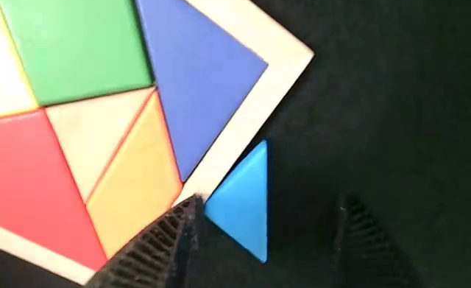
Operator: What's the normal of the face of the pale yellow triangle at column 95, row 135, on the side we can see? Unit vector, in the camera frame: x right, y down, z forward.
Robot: [0.01, 0.29, -0.96]
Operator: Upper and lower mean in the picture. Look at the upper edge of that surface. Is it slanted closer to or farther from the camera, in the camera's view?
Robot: Closer
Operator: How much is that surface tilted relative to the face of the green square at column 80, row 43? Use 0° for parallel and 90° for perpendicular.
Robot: 1°
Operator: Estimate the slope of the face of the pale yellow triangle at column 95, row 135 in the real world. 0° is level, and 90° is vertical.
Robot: 1°
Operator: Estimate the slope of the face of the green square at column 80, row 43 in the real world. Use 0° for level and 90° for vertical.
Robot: 0°
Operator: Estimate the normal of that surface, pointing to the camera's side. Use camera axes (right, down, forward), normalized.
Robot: [0.01, 0.31, -0.95]
